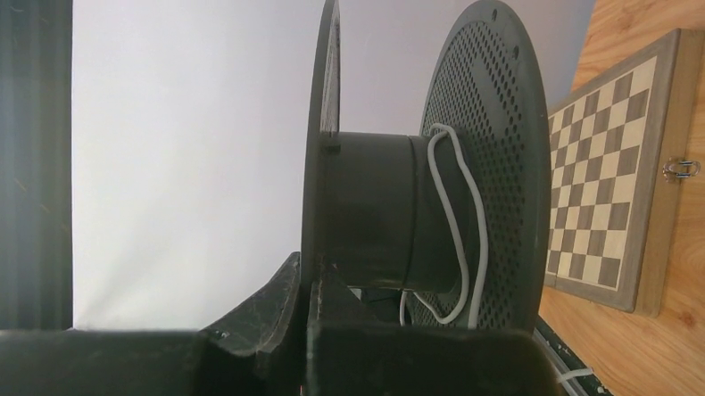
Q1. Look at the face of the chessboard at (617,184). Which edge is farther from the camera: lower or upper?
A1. The upper edge.

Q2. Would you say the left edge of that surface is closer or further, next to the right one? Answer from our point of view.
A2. Further.

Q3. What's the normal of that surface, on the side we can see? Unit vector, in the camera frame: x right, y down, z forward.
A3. [-0.98, -0.18, 0.02]

